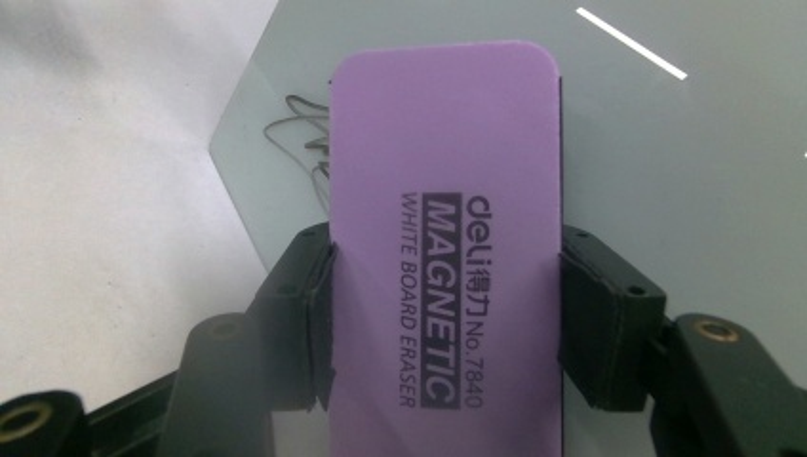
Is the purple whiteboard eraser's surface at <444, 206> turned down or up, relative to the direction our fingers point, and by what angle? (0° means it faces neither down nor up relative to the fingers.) 14° up
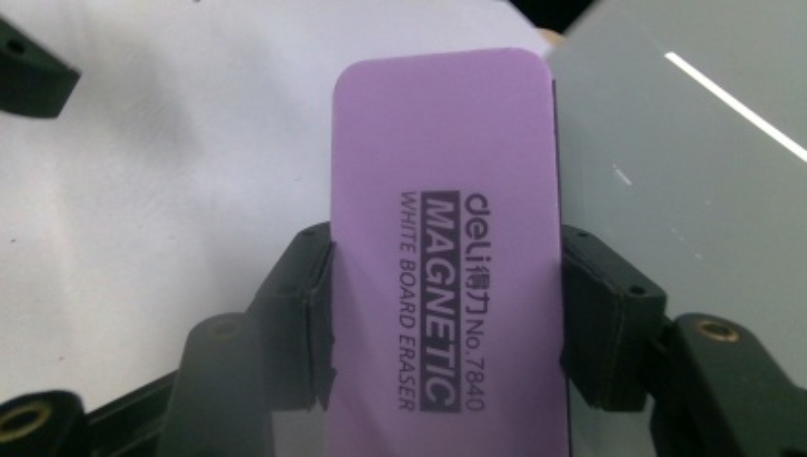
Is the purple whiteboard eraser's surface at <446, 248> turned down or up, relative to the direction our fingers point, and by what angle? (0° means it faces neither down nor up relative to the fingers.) 26° up
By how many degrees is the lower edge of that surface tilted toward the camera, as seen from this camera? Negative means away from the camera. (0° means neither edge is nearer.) 5
